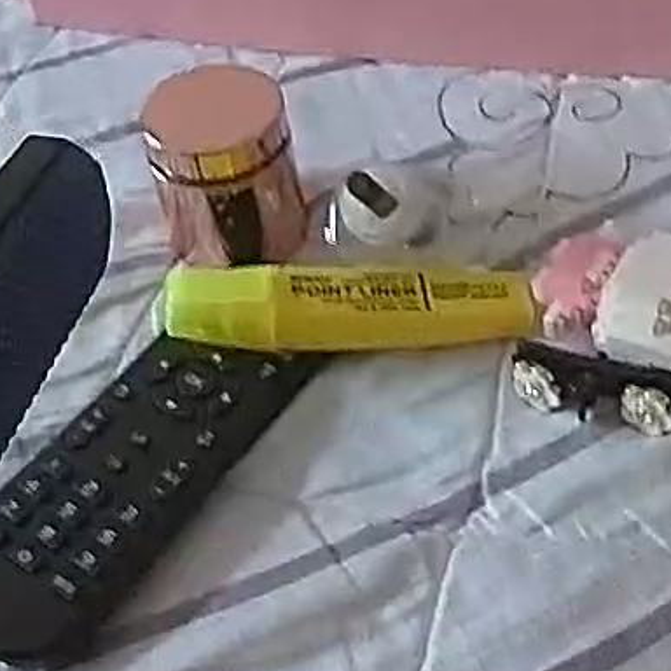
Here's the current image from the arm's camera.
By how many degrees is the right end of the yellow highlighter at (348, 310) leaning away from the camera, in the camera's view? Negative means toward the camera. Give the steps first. Ends: right (535, 303); left (161, 308)
Axis, left to right (right, down, forward): [0.99, -0.03, 0.11]
Result: 7
